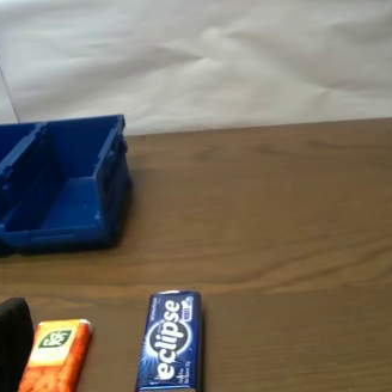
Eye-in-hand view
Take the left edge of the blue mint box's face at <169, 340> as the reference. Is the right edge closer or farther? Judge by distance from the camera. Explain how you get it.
Normal (right, down, forward): x=-0.07, y=-0.84, z=-0.54
Result: closer
